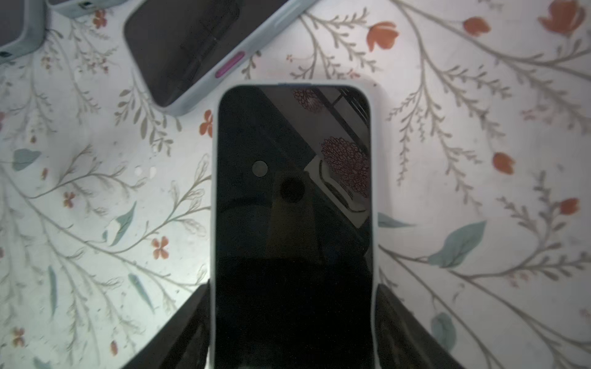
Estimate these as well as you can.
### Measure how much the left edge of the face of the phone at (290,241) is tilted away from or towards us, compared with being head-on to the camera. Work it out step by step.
Normal (right, down, forward): x=-0.01, y=-0.06, z=-1.00
Result: Away from us by 2 degrees

